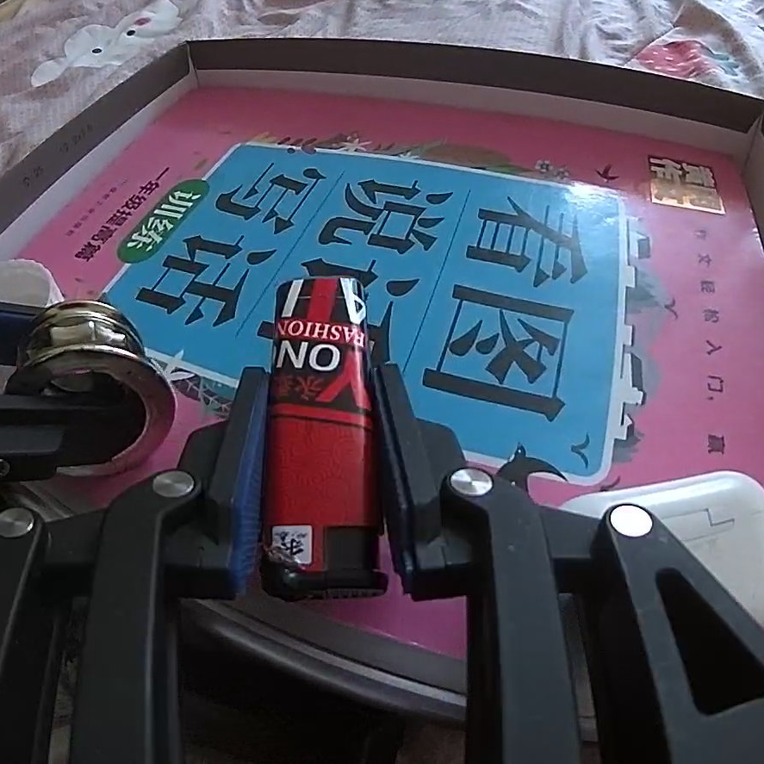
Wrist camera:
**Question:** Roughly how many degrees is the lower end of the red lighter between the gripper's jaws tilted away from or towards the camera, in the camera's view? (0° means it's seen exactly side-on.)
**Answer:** towards by 28 deg

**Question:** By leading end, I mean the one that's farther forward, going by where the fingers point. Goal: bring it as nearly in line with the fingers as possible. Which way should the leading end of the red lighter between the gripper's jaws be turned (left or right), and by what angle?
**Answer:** turn it right by 2 deg

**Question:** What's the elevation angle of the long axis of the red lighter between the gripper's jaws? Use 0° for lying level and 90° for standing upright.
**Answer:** 0 deg

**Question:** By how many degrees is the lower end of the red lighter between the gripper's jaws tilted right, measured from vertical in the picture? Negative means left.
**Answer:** 2

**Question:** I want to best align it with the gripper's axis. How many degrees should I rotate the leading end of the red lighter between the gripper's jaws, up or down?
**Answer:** turn it down by 30 deg

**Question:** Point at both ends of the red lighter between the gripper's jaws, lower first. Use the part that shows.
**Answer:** (325,599) and (316,276)

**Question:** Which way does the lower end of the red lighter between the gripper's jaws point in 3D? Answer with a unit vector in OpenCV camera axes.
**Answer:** [0.09, 0.86, -0.51]

